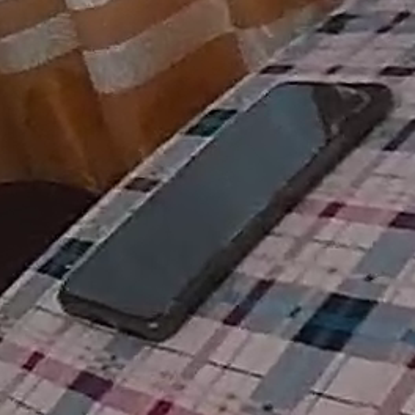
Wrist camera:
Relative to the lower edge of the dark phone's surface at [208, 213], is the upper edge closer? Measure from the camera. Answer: no
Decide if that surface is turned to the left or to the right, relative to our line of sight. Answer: left
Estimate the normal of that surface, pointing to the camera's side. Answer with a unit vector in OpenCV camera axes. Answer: [-0.39, -0.81, -0.44]
